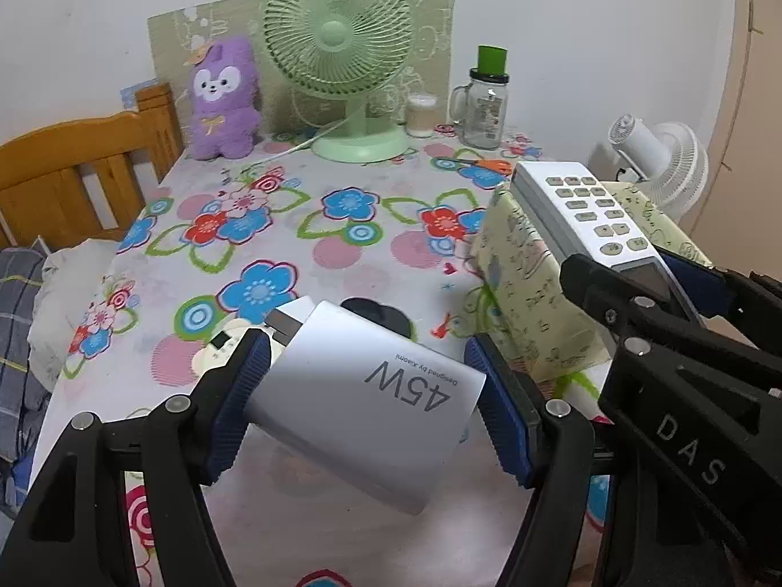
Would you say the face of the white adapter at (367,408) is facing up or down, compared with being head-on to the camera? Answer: up
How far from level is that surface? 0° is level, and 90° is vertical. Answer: 11°
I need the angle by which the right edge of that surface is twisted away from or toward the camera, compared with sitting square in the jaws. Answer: 0°
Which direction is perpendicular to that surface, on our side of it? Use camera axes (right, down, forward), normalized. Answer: [0.08, -0.54, -0.84]
